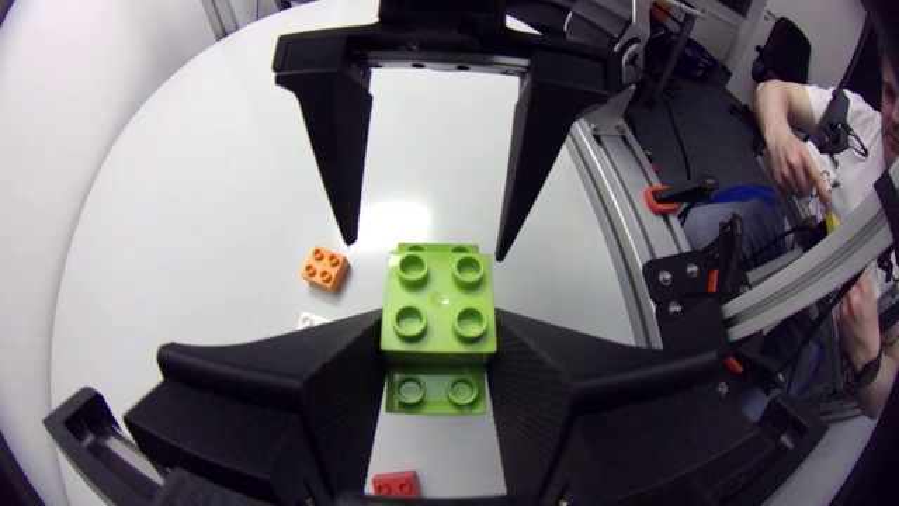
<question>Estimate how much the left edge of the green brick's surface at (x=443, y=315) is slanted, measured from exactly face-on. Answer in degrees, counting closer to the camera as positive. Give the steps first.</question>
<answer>Normal (right, down, forward): x=0.04, y=-0.50, z=-0.87
Result: 1</answer>
